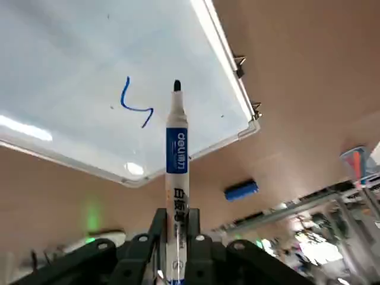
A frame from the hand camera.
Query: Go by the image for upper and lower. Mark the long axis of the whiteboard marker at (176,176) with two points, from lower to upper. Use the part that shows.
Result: (177,284) and (176,80)
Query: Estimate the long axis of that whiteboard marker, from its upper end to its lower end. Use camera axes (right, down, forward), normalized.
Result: (0.01, 1.00, -0.06)
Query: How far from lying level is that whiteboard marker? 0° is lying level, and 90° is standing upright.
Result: 60°
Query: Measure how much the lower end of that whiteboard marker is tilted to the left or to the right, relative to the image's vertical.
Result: 0°
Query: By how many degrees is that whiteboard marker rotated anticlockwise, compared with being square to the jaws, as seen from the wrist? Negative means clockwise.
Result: 0
